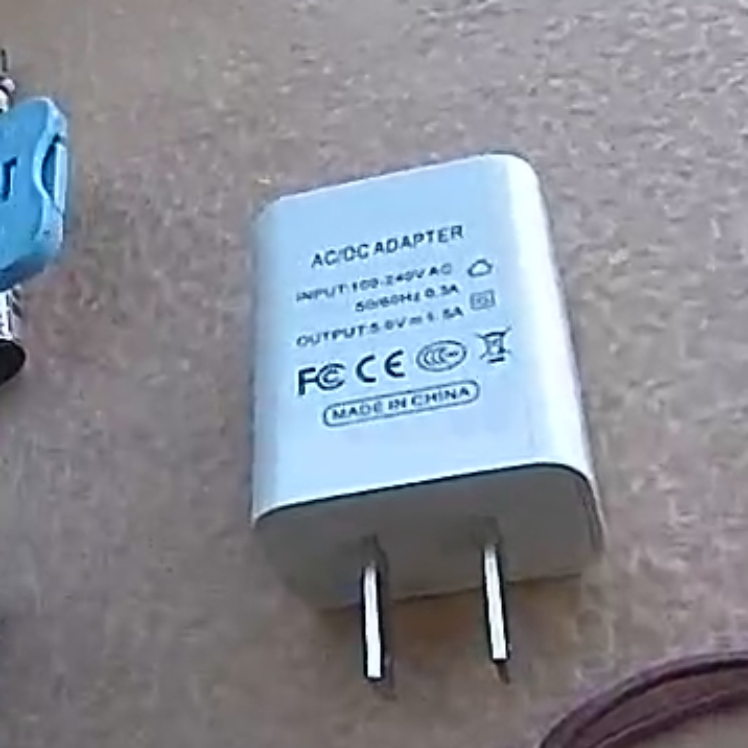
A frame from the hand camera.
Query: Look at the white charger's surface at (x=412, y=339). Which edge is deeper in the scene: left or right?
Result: The left edge
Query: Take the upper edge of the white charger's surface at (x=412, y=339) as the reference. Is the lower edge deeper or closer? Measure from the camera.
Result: Closer
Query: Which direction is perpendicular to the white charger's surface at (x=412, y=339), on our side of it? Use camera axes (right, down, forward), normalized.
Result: x=-0.26, y=-0.59, z=-0.76
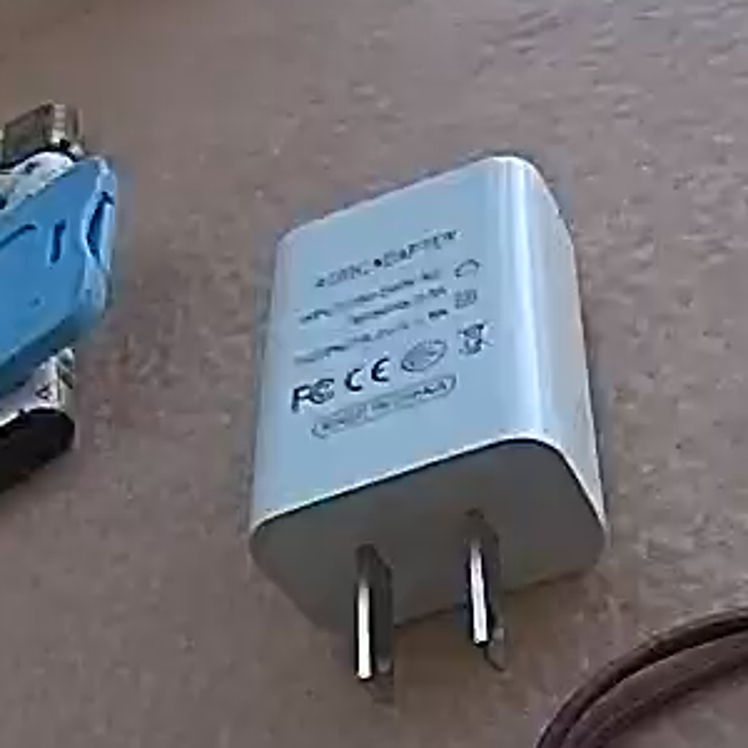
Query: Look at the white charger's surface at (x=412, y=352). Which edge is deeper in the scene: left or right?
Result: The left edge
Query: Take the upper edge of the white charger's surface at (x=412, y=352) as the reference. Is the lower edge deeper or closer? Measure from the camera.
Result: Closer
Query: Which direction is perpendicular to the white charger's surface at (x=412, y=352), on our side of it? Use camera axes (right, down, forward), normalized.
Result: x=-0.42, y=-0.64, z=-0.65
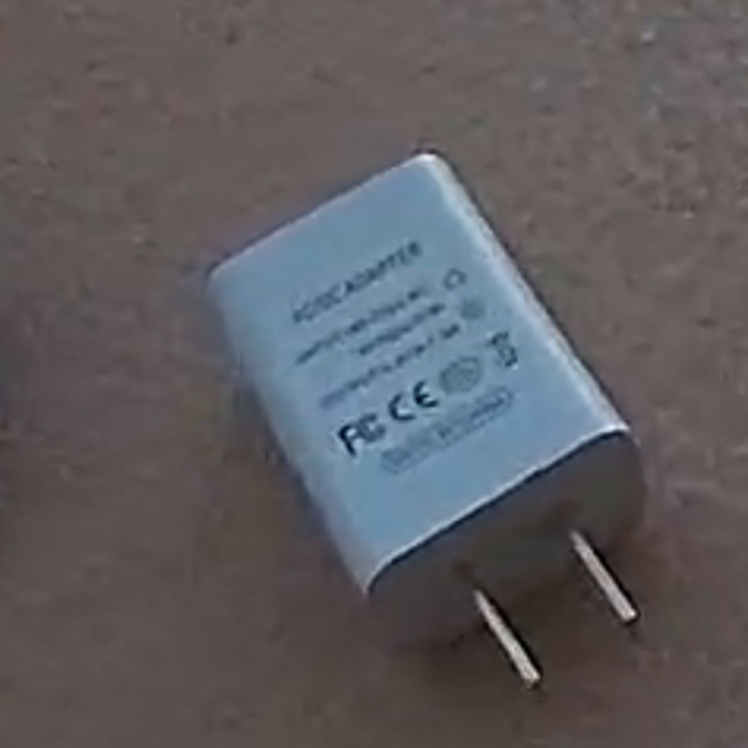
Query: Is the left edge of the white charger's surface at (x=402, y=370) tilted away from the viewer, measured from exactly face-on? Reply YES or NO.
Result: YES
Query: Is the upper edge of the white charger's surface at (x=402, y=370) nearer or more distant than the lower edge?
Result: More distant
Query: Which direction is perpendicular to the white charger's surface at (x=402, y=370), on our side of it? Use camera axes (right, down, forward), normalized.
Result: x=-0.23, y=-0.50, z=-0.83
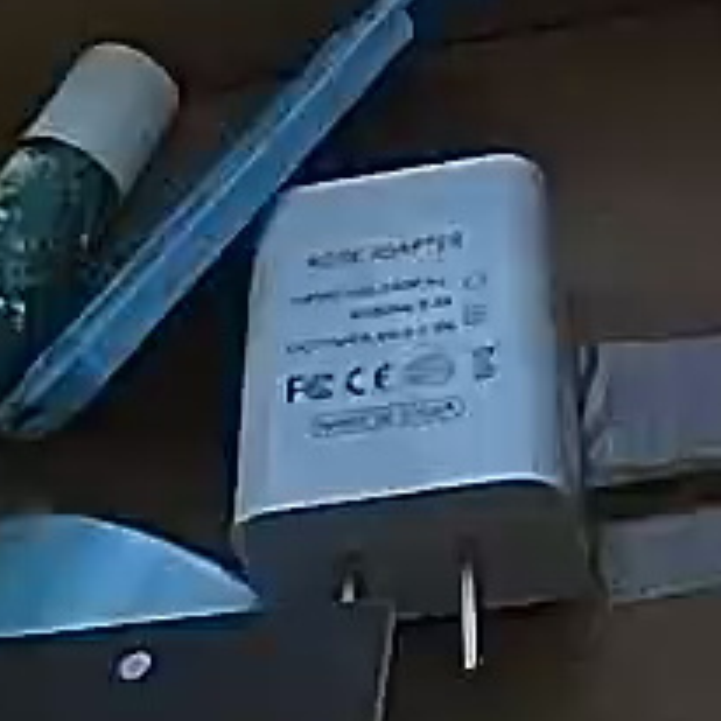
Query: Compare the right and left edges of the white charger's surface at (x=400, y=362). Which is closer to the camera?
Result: The right edge
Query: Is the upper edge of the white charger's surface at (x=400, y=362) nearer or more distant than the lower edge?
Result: More distant
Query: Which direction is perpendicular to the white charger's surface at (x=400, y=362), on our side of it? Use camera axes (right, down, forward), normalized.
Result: x=-0.24, y=-0.60, z=-0.76
